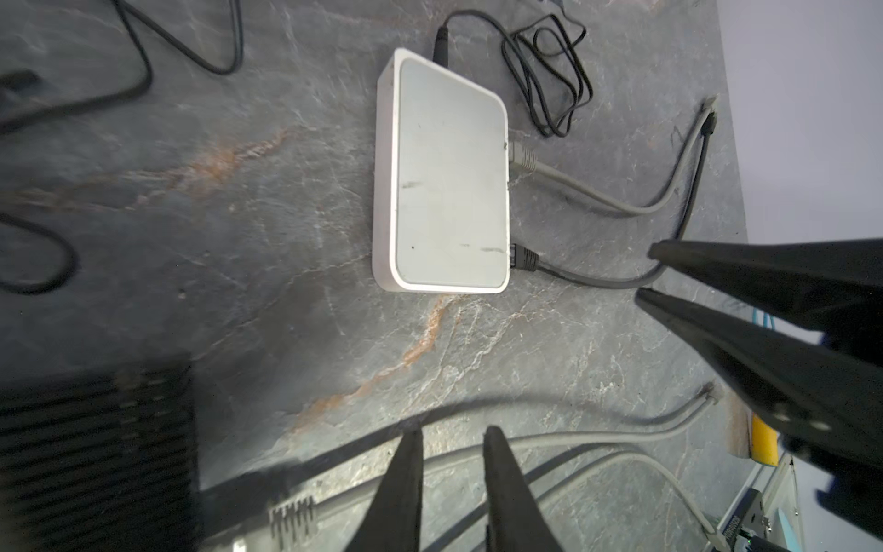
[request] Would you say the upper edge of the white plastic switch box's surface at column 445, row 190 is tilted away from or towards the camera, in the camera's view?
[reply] away
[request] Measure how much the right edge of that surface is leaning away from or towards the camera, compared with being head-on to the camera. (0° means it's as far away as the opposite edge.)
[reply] 34° away
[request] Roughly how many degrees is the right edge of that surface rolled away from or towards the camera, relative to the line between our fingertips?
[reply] 32° away
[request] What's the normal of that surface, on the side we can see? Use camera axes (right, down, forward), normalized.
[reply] (0.53, -0.07, -0.85)
